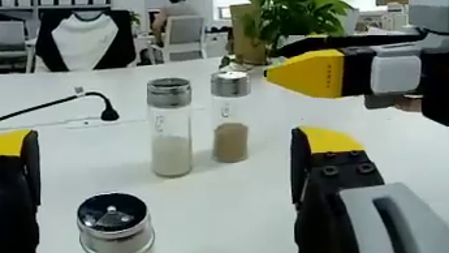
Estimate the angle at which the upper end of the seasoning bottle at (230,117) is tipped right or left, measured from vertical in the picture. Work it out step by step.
Ends: upper (229,71); lower (229,162)
Result: 0 degrees

